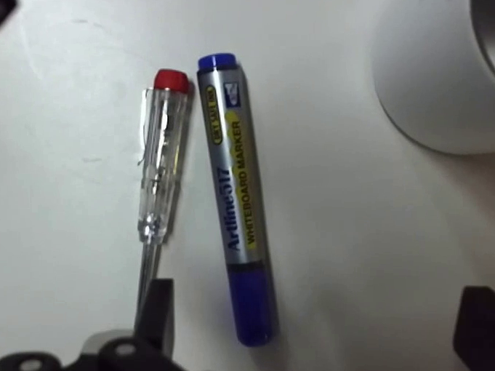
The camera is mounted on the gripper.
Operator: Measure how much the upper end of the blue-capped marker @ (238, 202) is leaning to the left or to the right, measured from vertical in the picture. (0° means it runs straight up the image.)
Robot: Left by 7°.
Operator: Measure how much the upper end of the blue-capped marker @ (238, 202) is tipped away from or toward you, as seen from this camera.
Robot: Toward by 7°.
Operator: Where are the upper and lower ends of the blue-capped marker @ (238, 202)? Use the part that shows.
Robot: (220, 53) and (256, 346)
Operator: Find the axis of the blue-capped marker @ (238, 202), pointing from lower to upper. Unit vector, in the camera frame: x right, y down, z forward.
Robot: (-0.12, -0.99, -0.08)
